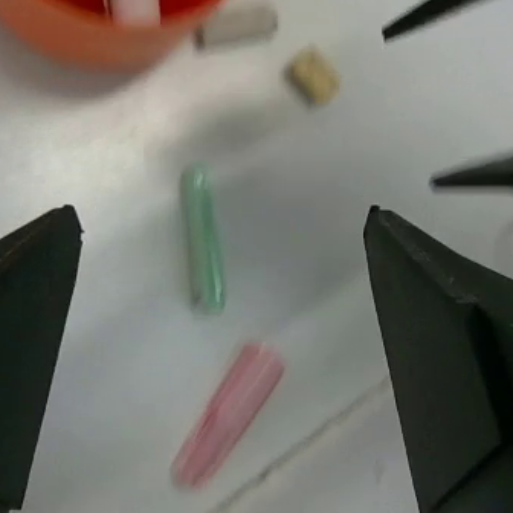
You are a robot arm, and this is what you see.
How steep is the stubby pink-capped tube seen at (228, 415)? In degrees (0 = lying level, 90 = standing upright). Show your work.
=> Ends: lower (180, 487); upper (272, 349)
Axis, upper to lower (right, down, forward): [-0.58, 0.79, -0.19]
Up: [0.39, 0.00, -0.92]
Result: 3°
